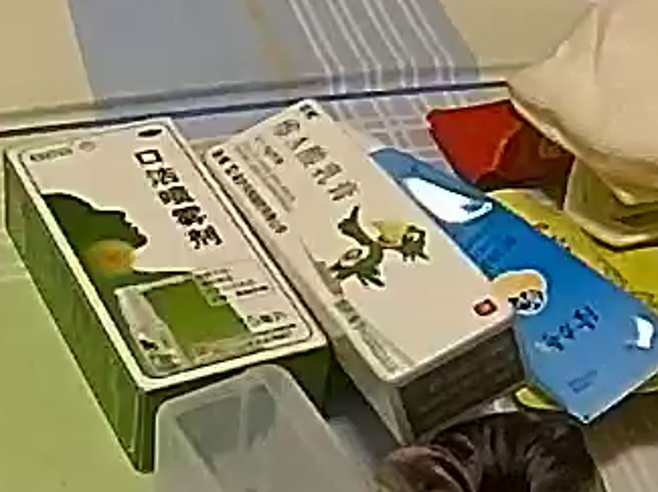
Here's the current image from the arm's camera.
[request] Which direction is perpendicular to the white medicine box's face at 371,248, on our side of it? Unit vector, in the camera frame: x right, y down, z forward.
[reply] x=-0.27, y=-0.73, z=-0.63
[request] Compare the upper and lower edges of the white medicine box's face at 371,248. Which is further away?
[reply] The upper edge.
